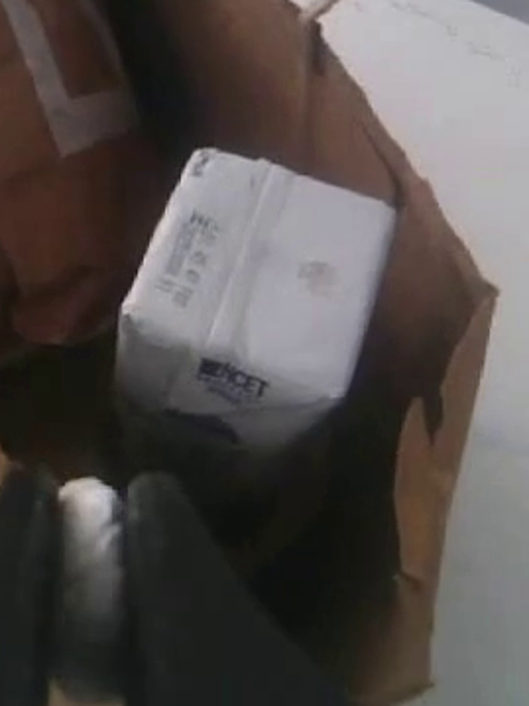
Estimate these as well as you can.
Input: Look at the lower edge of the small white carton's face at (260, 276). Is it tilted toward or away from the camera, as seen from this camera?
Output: toward
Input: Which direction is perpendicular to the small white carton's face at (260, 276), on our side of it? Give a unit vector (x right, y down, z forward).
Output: [0.13, -0.44, -0.89]
